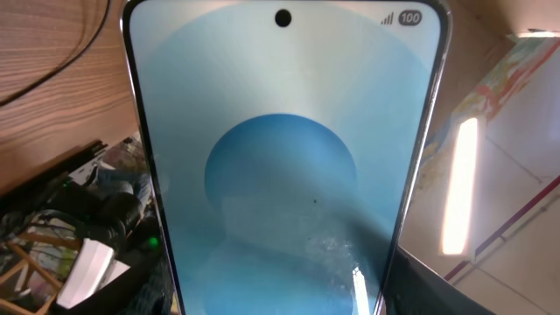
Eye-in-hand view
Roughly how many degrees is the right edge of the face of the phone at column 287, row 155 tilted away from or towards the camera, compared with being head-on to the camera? 0 degrees
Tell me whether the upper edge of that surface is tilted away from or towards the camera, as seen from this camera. towards
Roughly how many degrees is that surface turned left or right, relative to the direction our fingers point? left by 1 degree
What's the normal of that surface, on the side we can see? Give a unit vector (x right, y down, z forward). (-0.02, 0.37, -0.93)
